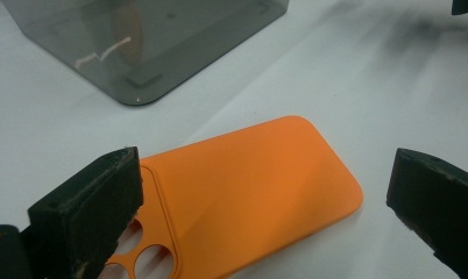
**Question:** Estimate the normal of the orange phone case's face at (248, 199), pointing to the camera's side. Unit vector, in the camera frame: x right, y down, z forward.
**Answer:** (0.08, -0.59, -0.81)

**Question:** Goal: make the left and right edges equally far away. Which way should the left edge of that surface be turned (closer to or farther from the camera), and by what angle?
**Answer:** Turn it 8° farther from the camera.

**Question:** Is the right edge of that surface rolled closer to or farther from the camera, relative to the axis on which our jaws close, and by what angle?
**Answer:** 6° farther from the camera.

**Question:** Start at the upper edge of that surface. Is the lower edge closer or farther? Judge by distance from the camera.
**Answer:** Closer.

